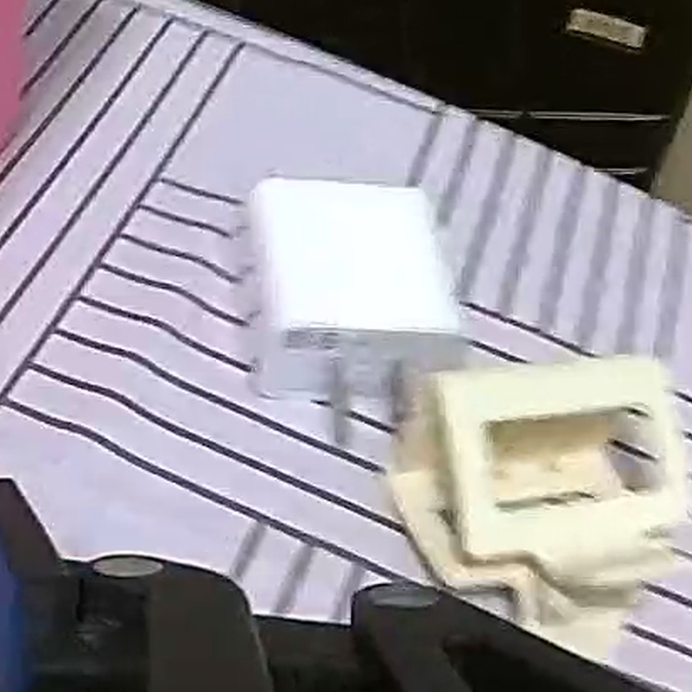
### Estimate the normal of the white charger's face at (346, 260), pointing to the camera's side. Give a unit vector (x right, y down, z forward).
[0.23, -0.63, -0.74]

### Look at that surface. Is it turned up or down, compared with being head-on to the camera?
up

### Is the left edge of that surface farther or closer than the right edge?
closer

